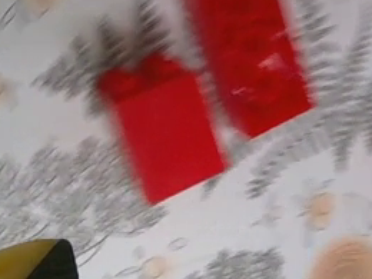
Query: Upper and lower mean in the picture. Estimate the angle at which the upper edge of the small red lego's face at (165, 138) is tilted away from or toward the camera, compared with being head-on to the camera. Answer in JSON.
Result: {"direction": "toward", "degrees": 15}
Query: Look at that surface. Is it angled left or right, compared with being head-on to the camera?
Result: Right.
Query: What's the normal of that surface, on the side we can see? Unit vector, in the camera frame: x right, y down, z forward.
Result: [0.30, 0.26, -0.92]
